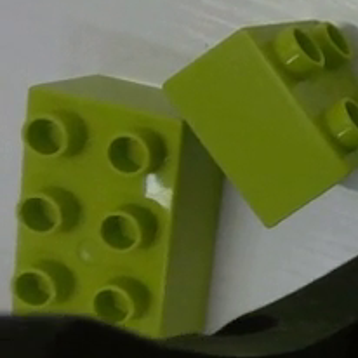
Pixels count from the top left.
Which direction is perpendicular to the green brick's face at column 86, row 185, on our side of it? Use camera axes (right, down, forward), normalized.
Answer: x=-0.49, y=0.28, z=-0.83
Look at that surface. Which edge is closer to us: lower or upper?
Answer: the upper edge
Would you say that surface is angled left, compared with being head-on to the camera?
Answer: yes
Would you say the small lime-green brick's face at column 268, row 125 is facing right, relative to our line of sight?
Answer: no
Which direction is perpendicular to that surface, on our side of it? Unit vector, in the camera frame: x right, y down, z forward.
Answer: x=-0.50, y=0.28, z=-0.82
